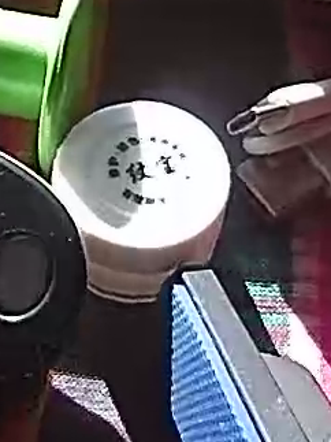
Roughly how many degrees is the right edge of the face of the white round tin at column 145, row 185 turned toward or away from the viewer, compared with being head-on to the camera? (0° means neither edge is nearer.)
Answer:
5° away
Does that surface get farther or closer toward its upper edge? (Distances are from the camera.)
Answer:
farther
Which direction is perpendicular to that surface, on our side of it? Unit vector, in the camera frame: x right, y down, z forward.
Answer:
(0.09, -0.51, -0.86)
